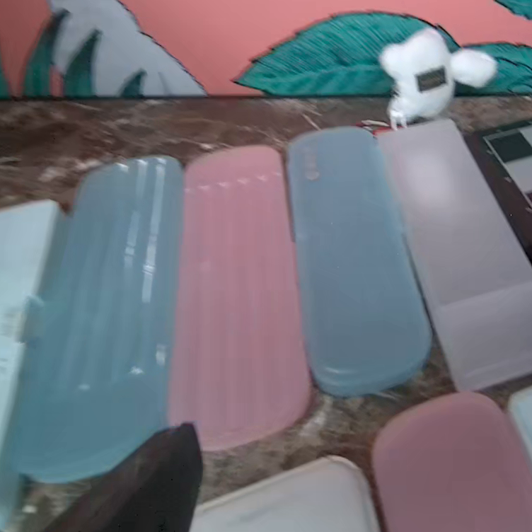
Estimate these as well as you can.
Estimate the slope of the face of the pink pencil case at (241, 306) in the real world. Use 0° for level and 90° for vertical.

4°

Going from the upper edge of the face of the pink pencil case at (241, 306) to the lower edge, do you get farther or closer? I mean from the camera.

closer

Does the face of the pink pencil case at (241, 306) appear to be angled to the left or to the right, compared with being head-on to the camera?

left

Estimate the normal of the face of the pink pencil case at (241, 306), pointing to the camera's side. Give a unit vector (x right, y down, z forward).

x=-0.19, y=-0.59, z=-0.79

